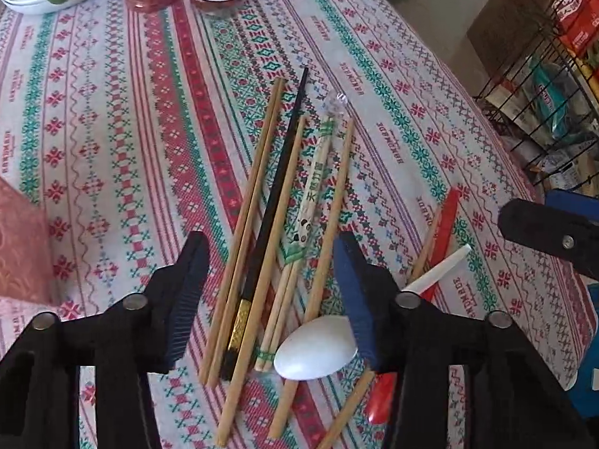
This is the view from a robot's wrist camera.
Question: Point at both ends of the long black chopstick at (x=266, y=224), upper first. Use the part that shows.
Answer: (x=307, y=67) and (x=224, y=379)

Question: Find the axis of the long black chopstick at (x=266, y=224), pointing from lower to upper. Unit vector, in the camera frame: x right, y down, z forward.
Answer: x=0.20, y=-0.91, z=0.35

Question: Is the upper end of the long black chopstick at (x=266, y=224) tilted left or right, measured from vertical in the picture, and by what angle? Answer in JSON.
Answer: {"direction": "right", "degrees": 15}

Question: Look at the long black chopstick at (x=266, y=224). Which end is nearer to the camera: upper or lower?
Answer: lower

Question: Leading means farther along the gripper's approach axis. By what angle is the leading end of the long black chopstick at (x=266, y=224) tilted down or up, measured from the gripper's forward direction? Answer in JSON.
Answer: {"direction": "up", "degrees": 43}

